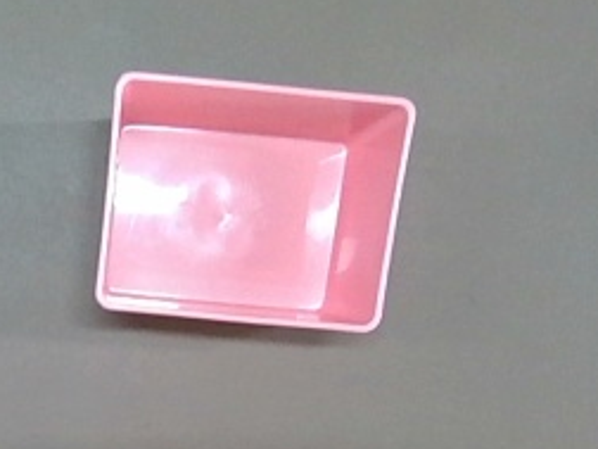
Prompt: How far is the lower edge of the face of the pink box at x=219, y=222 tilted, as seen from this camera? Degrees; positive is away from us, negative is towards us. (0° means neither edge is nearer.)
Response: -5

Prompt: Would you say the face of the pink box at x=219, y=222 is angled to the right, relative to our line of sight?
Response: yes

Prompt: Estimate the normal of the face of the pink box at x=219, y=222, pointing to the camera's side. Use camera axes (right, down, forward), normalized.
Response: [0.28, -0.07, -0.96]

